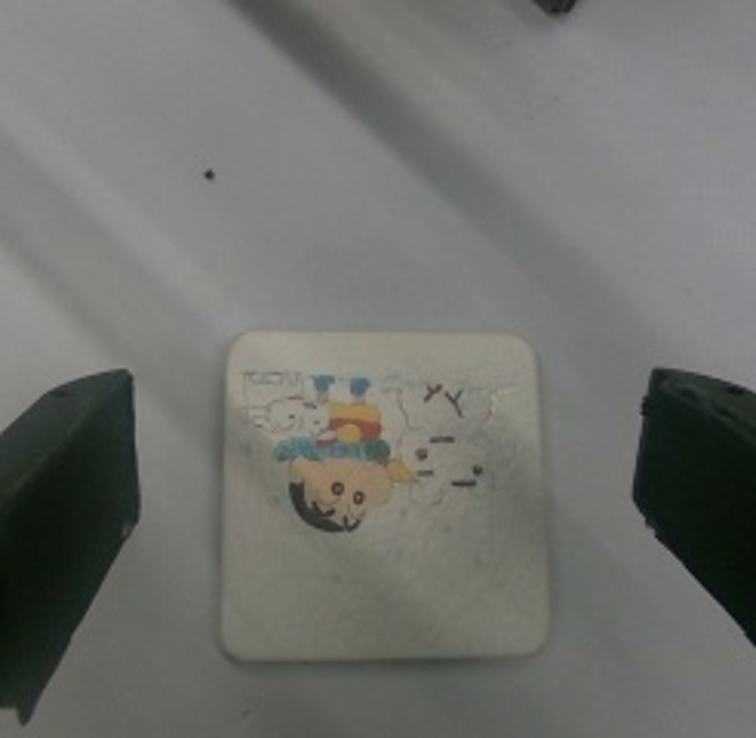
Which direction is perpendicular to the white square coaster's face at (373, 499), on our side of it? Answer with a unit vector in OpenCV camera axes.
x=0.12, y=-0.19, z=-0.98
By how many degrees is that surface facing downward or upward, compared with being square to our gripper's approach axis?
Up by 29 degrees
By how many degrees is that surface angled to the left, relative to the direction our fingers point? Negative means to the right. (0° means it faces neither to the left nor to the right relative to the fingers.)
-2
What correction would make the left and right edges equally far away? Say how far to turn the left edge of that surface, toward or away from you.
Turn it away from me by 7 degrees
